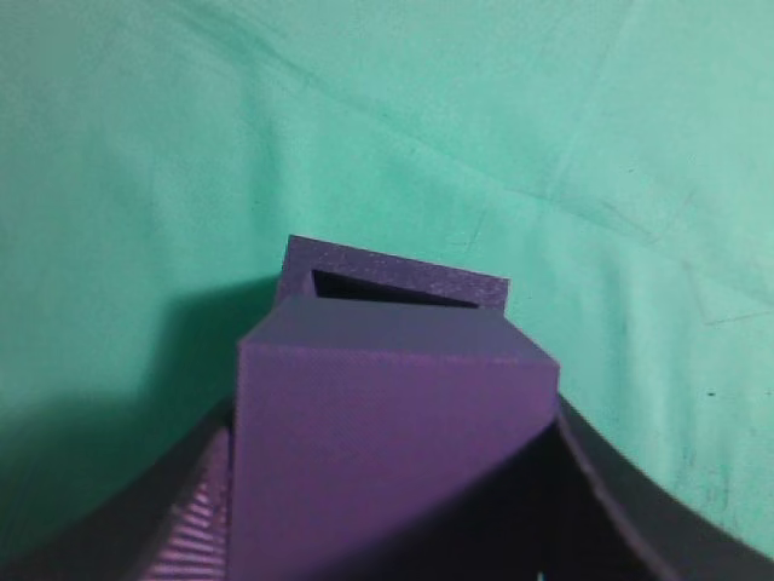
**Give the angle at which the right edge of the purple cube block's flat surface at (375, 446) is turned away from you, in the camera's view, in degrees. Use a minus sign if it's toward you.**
3

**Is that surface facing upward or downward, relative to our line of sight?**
downward

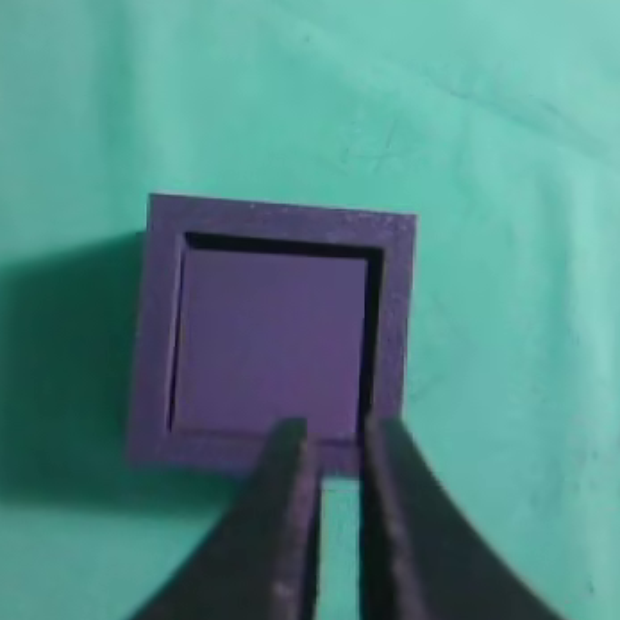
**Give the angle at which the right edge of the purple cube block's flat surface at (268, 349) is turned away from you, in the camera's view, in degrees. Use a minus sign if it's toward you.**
-6

